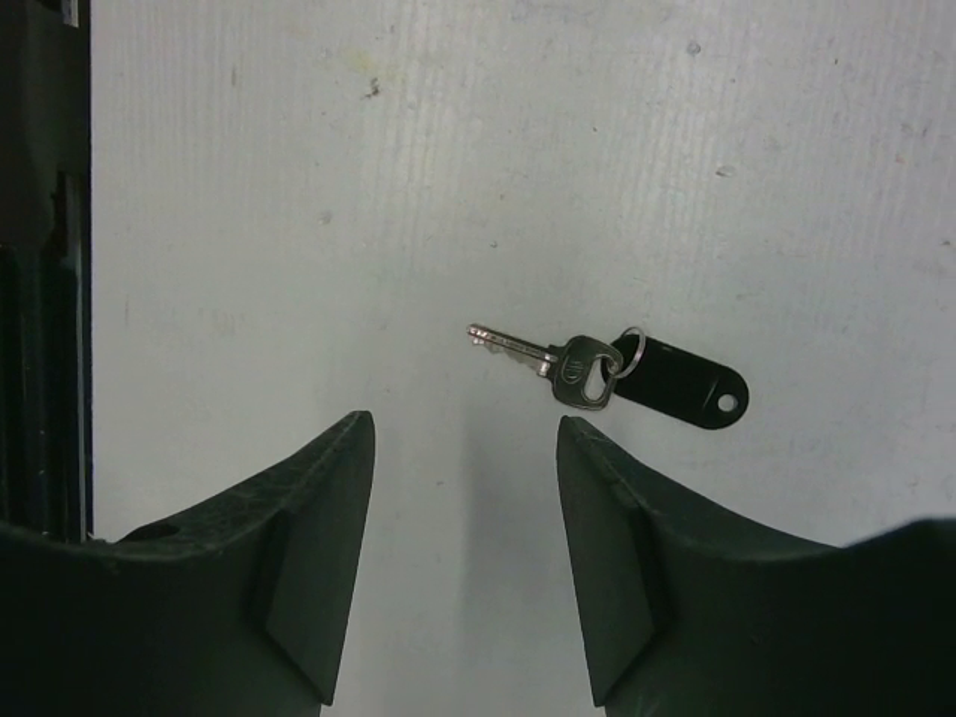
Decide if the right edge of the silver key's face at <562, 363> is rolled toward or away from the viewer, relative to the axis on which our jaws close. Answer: toward the viewer
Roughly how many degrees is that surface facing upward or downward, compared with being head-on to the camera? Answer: 9° downward
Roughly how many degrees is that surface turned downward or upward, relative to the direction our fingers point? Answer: 41° upward
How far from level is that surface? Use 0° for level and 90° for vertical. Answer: 4°
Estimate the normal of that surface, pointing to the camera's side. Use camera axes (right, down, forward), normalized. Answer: [-0.23, 0.15, -0.96]
